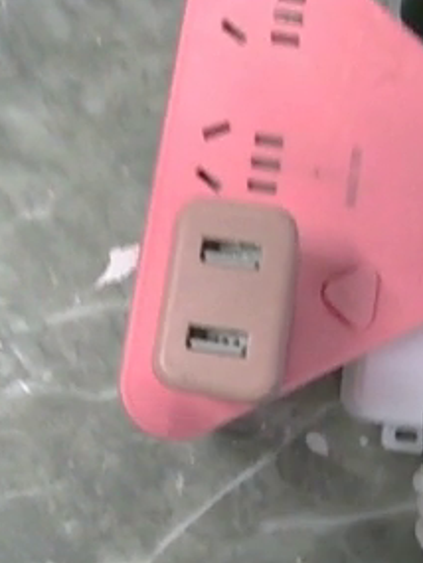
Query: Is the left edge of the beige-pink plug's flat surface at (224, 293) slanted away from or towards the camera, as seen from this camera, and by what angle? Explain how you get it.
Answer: Normal (right, down, forward): [-0.02, -0.14, -0.99]
Result: away by 1°
